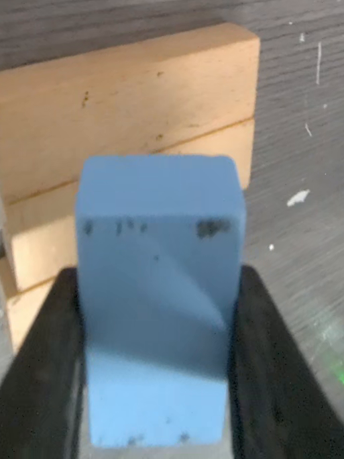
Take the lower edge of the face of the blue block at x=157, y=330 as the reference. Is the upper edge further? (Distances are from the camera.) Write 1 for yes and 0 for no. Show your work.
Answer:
Normal (right, down, forward): (0.07, 0.70, -0.71)
Result: 0
